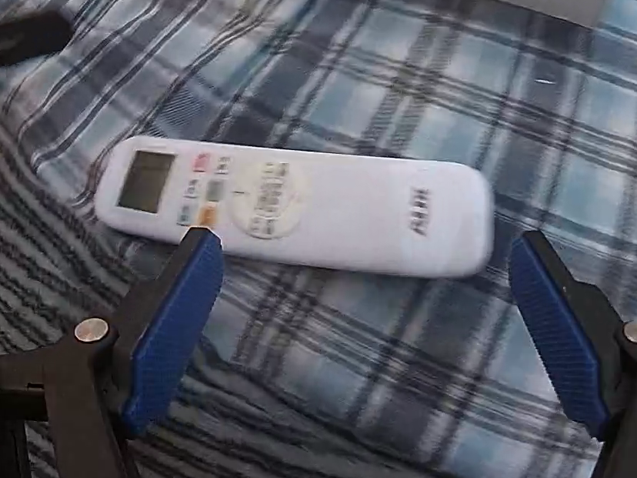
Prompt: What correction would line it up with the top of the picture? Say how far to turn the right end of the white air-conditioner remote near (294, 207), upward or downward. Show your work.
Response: Ends: right (494, 234); left (98, 168)
Result: Turn it 9° up.

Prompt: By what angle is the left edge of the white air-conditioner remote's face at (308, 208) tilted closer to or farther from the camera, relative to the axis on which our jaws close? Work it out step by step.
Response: Normal (right, down, forward): (-0.18, -0.31, -0.93)
Line between the fingertips: (1.00, 0.01, -0.08)
Result: 6° farther.

